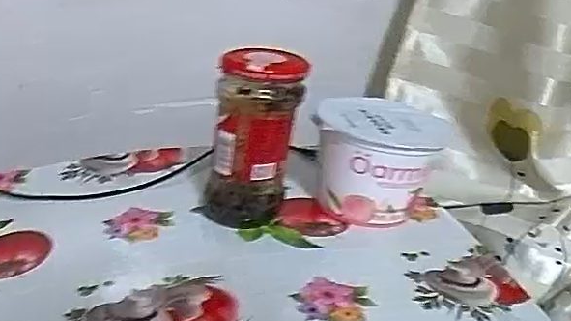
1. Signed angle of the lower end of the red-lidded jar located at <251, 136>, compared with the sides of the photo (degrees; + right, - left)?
-7
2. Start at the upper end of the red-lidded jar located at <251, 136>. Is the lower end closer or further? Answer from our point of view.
Further.
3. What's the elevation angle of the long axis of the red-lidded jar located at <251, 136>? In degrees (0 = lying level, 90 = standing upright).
88 degrees.
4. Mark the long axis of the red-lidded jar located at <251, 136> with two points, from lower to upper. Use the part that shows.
<241, 227> and <264, 47>
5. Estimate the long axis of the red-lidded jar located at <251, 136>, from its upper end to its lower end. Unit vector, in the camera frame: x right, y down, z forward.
x=-0.12, y=0.90, z=0.43
